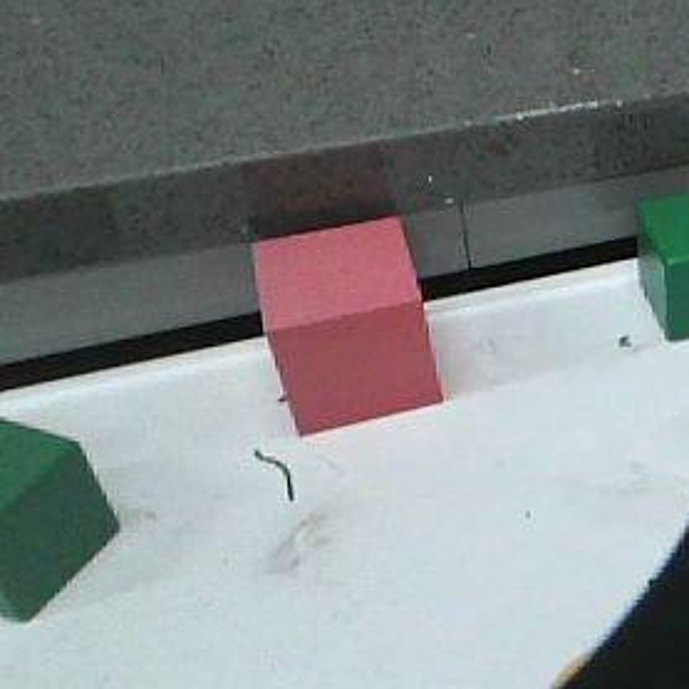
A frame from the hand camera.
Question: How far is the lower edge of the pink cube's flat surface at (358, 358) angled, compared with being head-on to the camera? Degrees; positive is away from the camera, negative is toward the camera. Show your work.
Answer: Normal (right, down, forward): (0.12, 0.65, -0.75)
Result: 42

